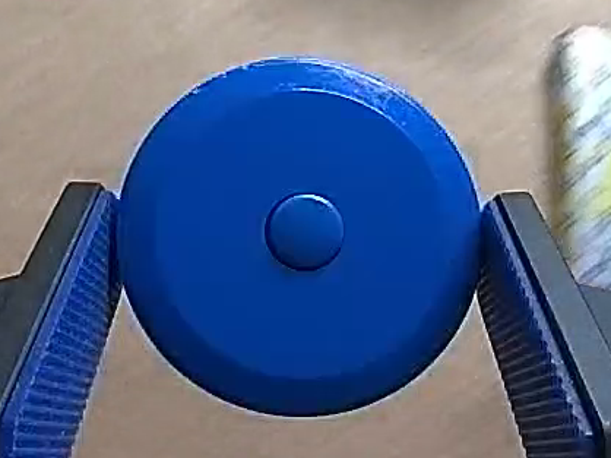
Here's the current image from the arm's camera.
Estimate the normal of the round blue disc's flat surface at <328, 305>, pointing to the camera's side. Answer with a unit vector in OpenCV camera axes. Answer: x=0.07, y=-0.08, z=-0.99
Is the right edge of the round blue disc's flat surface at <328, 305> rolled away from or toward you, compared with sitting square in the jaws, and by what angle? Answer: 3° away
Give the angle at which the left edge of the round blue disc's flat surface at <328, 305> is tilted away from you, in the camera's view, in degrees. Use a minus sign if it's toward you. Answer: -6
